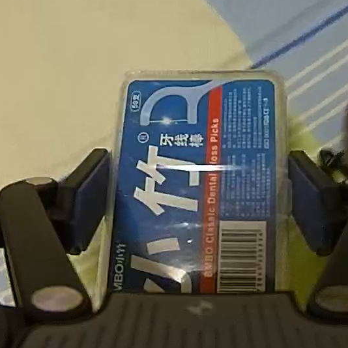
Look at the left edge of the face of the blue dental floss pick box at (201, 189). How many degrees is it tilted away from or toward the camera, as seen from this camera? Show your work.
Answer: Normal (right, down, forward): [-0.16, -0.27, -0.95]
Result: 7° away
